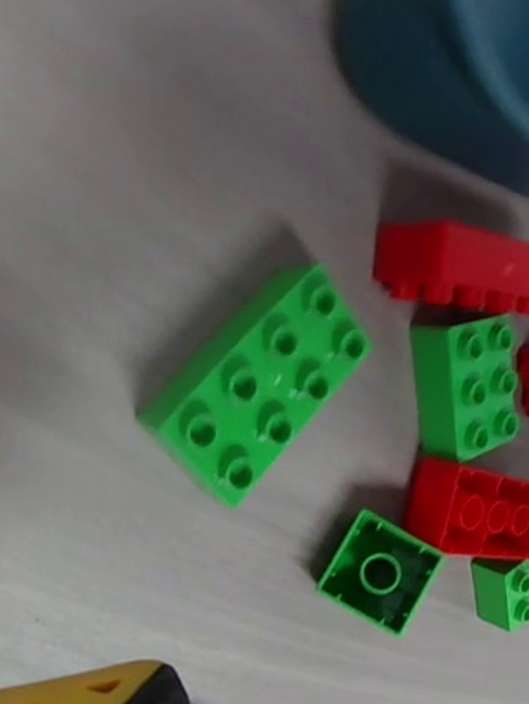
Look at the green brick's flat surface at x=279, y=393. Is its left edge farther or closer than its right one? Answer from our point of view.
Closer
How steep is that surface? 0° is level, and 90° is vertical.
2°
